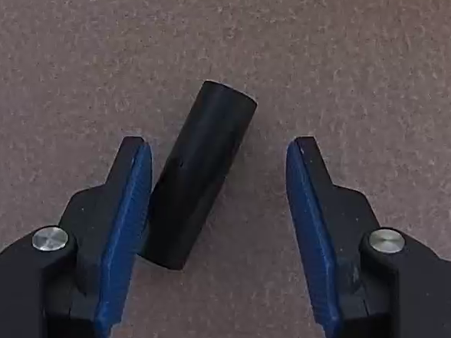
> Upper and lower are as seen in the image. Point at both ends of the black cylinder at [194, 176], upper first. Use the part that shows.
[231, 87] and [155, 265]
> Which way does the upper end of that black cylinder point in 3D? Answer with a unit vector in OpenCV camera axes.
(0.38, -0.93, -0.01)
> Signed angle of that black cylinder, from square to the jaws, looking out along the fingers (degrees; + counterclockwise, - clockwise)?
-25
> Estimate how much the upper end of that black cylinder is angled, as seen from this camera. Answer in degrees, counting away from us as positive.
-3
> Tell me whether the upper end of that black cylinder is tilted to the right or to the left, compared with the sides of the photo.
right
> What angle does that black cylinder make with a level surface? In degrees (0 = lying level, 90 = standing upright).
4°
